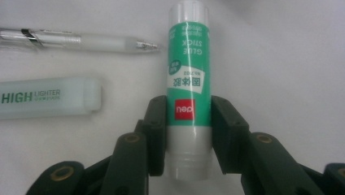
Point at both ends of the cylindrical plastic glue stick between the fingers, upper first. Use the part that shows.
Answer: x=188, y=0 and x=190, y=179
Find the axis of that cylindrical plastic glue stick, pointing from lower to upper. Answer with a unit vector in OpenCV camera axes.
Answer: x=0.00, y=-0.99, z=0.16
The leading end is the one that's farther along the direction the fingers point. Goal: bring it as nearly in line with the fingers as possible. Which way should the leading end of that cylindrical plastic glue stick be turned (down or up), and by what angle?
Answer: Turn it down by 63°
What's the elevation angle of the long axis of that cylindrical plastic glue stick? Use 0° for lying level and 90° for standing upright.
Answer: 2°
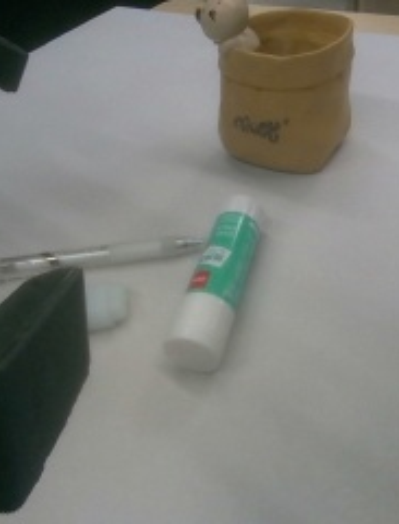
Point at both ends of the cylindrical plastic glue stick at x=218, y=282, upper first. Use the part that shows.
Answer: x=248, y=197 and x=187, y=369
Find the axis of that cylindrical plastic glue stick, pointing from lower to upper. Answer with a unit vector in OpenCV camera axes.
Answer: x=0.29, y=-0.72, z=0.63
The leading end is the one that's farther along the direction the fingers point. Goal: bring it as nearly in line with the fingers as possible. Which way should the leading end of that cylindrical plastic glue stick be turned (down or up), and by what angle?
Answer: Turn it down by 30°
